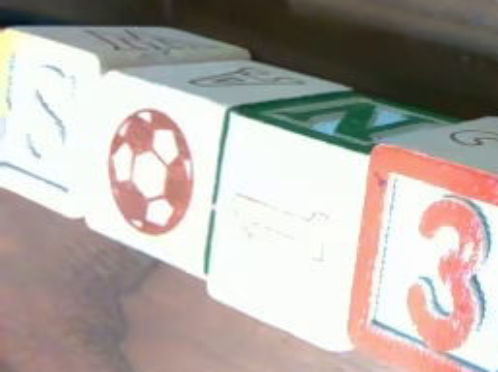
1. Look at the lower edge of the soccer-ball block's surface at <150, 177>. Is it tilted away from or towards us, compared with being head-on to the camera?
away
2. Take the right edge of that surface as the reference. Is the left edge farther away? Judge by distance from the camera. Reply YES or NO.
YES
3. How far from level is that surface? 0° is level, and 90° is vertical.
3 degrees
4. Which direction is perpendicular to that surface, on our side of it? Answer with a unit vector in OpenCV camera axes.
x=-0.75, y=0.13, z=-0.64
